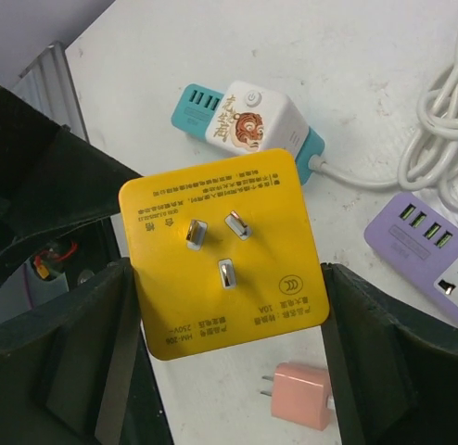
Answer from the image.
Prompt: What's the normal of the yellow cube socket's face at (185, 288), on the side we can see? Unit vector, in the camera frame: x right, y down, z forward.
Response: [0.00, -0.13, -0.99]

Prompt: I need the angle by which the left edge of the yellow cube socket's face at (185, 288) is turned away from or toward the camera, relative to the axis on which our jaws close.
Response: 1° toward

